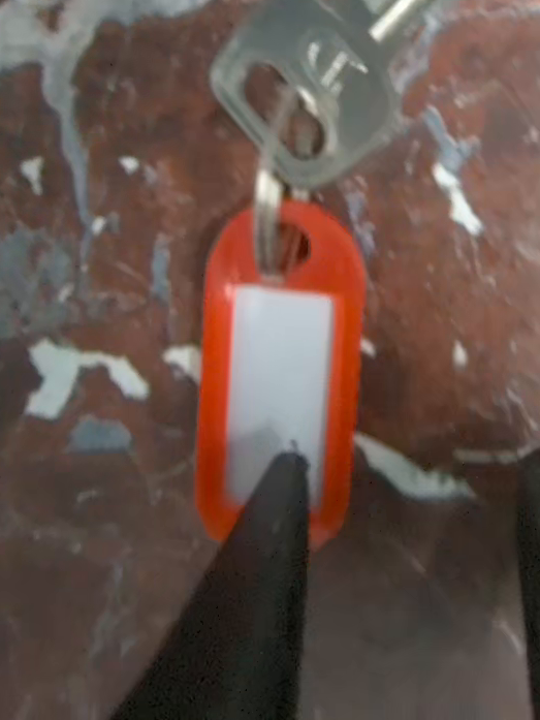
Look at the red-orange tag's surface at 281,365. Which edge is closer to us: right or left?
right
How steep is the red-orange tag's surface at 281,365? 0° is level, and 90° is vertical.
2 degrees
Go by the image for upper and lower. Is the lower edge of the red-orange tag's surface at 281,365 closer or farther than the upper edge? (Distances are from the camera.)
farther
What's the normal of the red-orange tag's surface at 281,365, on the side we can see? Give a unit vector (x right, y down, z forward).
(-0.18, 0.40, -0.90)
